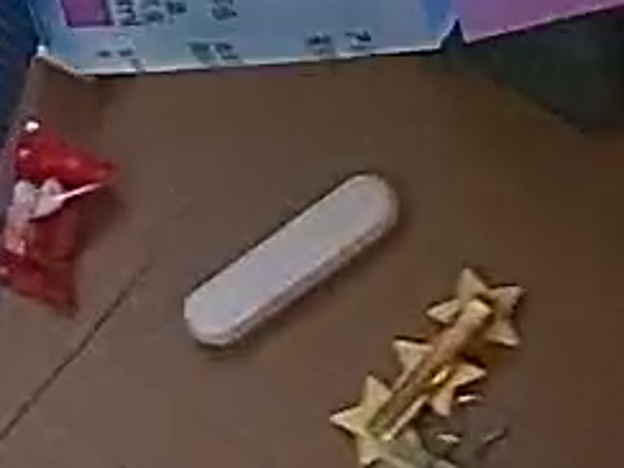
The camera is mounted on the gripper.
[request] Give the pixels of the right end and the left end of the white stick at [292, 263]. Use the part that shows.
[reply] [394, 188] and [188, 335]
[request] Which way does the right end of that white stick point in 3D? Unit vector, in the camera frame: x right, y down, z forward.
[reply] [0.80, -0.60, -0.06]
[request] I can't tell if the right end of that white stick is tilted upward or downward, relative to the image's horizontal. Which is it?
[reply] Up.
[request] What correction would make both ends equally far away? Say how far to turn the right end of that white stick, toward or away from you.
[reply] Turn it 5° away from me.
